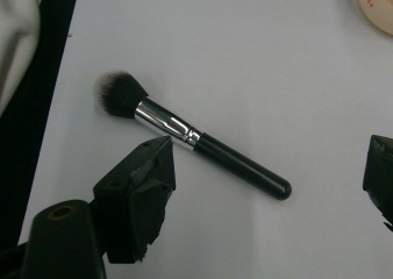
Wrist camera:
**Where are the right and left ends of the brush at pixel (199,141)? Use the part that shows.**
(290,194) and (96,81)

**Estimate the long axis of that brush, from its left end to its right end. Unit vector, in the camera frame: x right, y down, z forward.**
[0.85, 0.50, -0.16]

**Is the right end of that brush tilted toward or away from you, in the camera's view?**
Toward

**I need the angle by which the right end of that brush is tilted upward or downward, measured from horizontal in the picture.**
Down by 30 degrees

